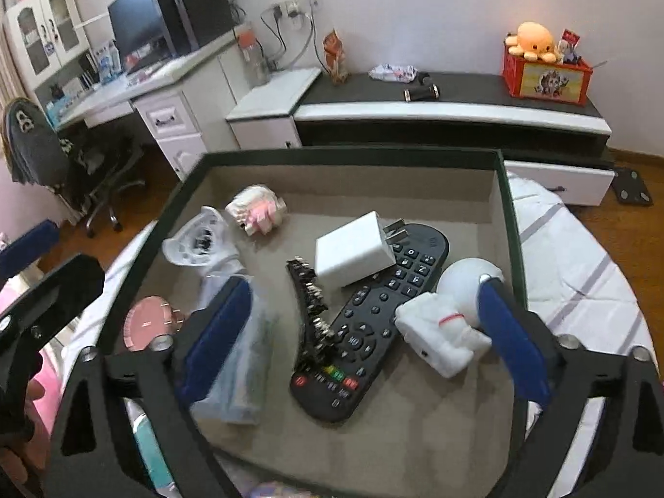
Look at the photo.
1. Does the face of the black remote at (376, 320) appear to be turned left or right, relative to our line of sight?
Left.
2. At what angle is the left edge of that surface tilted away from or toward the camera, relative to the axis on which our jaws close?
Away by 13 degrees.
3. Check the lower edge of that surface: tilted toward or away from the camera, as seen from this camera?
Toward.
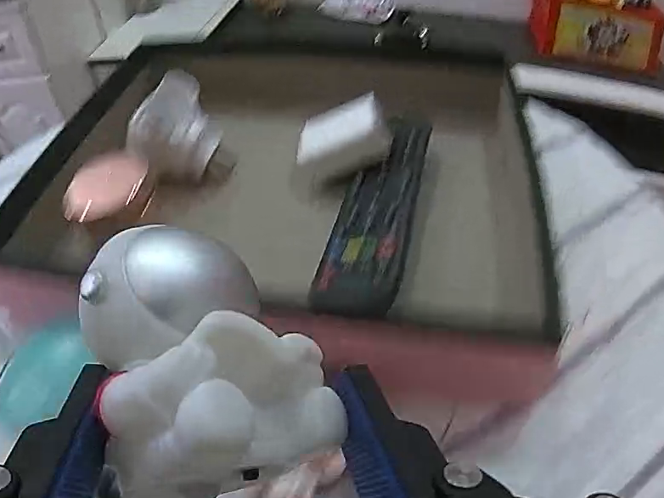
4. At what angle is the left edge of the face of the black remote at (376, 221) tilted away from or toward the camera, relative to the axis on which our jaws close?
Away by 20 degrees.
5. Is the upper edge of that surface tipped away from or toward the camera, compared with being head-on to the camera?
Away.
